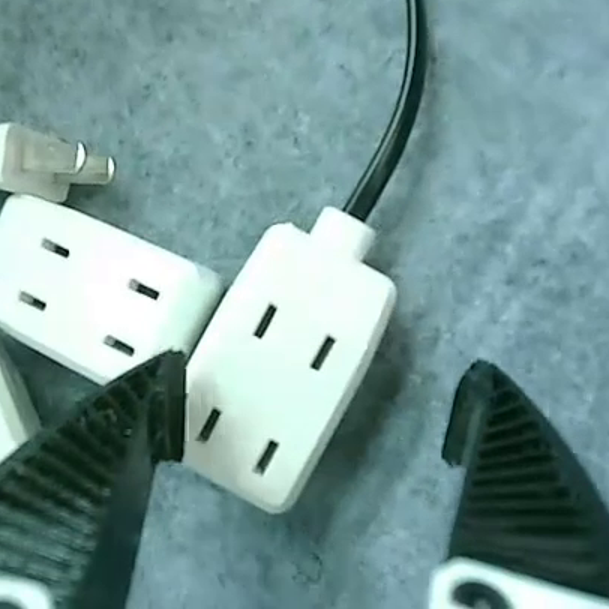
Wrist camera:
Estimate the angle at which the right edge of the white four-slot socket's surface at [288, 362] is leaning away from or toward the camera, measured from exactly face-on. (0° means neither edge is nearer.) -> toward the camera by 5 deg
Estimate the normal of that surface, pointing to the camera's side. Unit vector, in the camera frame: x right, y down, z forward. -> x=-0.06, y=-0.09, z=-0.99
